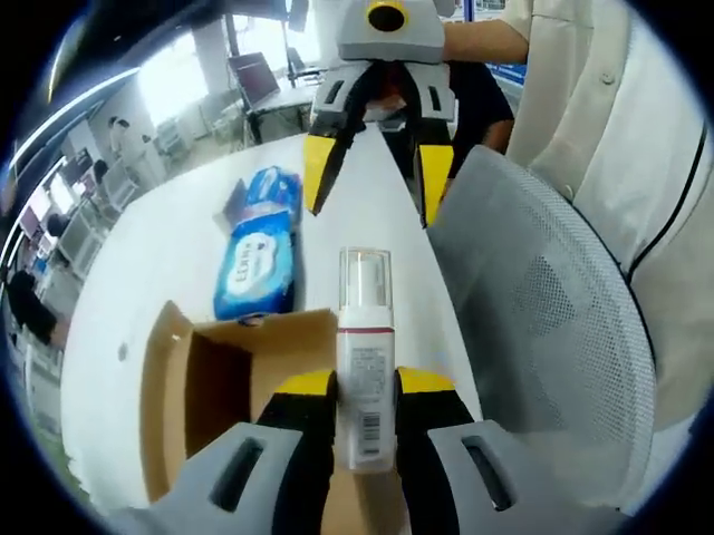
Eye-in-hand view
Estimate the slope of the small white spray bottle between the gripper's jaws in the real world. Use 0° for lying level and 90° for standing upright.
15 degrees
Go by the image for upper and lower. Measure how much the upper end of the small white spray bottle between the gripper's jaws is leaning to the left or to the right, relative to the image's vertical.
0 degrees
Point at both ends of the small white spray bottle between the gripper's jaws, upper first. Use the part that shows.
(364, 247) and (366, 472)
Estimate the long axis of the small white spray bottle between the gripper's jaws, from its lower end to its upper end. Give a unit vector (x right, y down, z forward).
[0.01, -0.93, 0.37]
